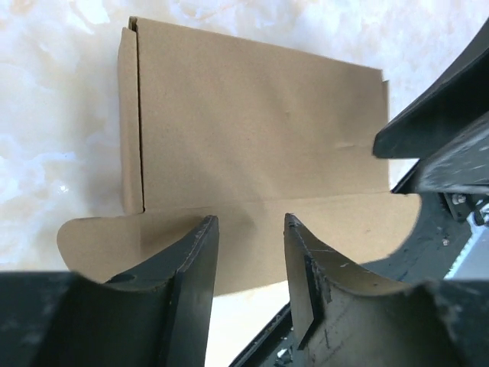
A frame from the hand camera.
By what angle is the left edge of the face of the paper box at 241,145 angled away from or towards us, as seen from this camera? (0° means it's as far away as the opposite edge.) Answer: towards by 27°
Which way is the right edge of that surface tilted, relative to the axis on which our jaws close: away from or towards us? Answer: away
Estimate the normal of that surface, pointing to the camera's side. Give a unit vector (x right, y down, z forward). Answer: x=0.46, y=-0.03, z=-0.89
